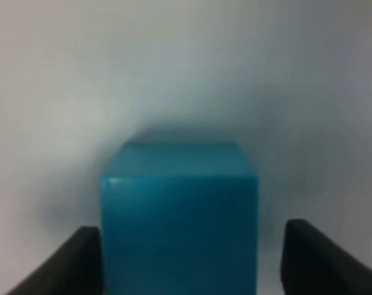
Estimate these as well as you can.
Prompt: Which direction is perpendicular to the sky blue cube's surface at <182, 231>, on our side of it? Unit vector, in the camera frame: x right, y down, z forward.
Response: (0.04, 0.18, -0.98)

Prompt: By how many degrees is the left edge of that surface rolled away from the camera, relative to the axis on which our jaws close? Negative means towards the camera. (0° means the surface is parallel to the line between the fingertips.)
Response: 1

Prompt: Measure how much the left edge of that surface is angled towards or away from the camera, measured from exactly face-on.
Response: towards by 2°

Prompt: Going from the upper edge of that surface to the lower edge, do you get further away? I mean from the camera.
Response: yes

